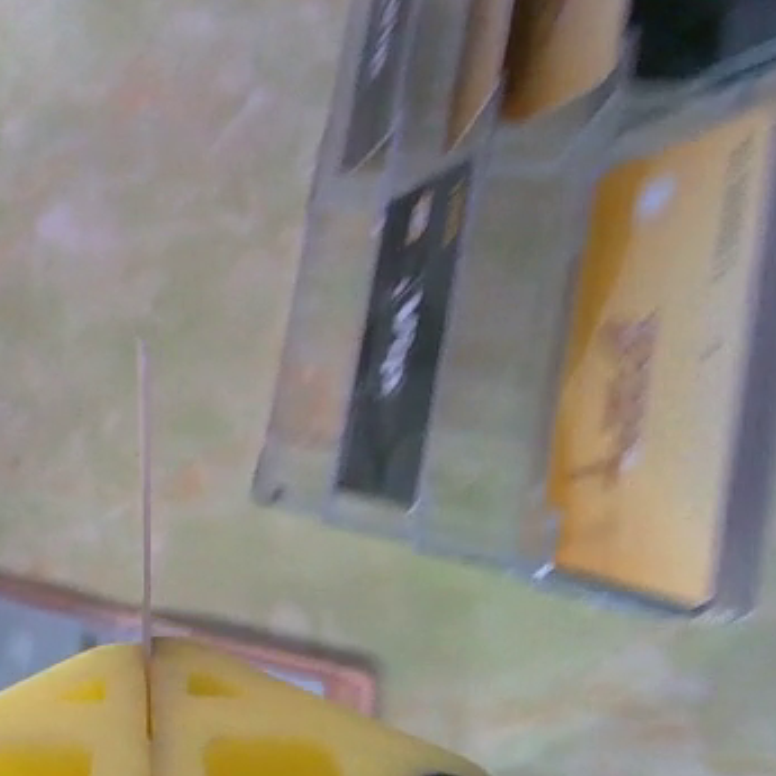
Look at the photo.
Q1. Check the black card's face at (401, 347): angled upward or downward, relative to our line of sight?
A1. Up

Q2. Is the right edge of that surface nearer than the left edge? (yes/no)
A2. Yes

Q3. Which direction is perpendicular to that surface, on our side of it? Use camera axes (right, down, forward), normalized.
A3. (-0.89, -0.20, -0.40)

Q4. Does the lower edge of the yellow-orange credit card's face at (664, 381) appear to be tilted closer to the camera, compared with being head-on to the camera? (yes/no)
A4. Yes

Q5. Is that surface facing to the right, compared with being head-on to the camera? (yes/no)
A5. No

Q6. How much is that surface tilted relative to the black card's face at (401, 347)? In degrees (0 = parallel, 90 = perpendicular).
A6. 7°

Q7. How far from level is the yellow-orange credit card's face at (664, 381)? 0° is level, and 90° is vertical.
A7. 53°

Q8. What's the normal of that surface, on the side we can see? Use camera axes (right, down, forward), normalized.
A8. (-0.84, -0.22, -0.50)

